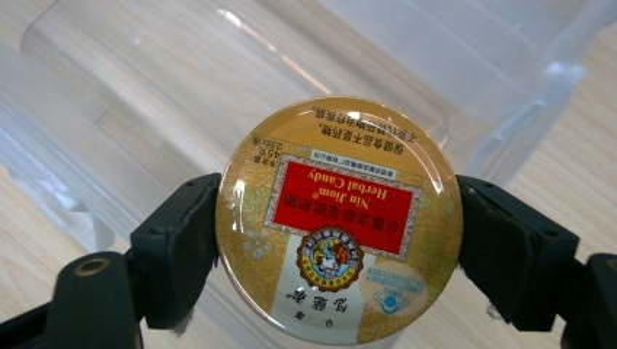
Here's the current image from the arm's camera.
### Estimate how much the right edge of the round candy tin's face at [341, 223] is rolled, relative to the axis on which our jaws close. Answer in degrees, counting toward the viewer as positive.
1

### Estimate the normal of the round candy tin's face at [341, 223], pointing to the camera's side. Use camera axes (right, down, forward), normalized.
(0.00, -0.08, -1.00)

